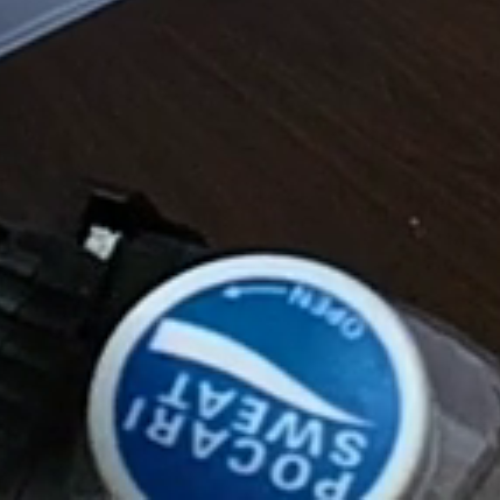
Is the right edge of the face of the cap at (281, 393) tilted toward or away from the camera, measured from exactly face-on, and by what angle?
6 deg toward.
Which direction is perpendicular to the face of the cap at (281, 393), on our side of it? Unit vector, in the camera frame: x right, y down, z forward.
(-0.12, -0.24, -0.96)
